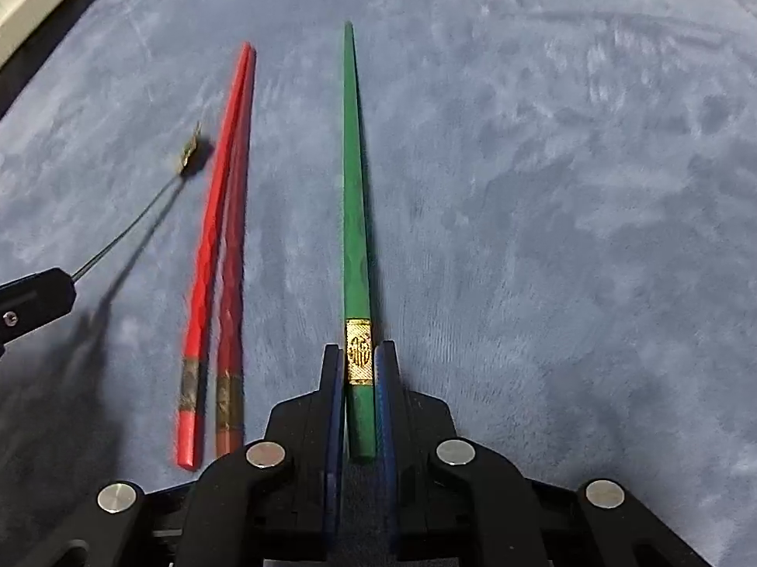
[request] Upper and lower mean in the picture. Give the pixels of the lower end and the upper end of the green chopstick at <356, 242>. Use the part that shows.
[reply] <364, 461> and <349, 23>
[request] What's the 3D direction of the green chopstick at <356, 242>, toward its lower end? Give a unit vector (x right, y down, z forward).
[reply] (0.06, 0.80, -0.59)
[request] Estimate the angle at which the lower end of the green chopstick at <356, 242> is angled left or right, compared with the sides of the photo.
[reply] 2° right
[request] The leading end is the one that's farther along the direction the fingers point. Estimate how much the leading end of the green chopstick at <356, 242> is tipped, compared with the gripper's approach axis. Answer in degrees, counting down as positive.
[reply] -34
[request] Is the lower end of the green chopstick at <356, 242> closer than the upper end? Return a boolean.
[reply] true
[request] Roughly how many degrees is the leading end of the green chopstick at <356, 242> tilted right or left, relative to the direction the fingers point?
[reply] 2° left
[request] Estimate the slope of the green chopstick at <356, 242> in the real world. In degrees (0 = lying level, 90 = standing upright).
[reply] 7°
